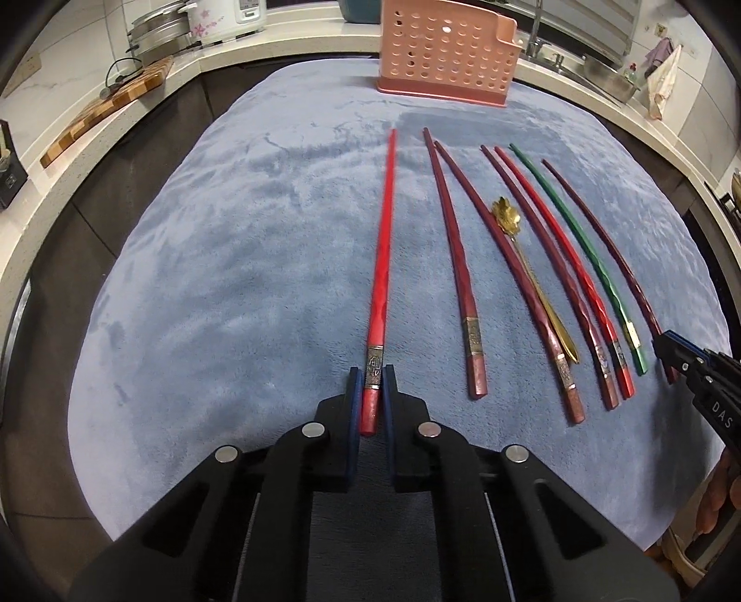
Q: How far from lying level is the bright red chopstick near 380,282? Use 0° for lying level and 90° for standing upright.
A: 1 degree
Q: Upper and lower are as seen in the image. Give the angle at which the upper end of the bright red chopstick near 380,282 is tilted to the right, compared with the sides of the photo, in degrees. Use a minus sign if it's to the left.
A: 5
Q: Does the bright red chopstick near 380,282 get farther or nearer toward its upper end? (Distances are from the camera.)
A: Farther
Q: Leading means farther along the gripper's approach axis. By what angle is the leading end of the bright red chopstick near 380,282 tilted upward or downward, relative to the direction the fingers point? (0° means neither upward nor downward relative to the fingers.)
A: Up by 45 degrees
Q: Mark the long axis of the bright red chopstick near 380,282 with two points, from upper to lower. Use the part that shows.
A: 393,128 and 366,436
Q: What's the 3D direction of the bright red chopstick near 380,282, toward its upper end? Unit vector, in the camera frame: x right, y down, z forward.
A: x=0.09, y=-0.87, z=0.49
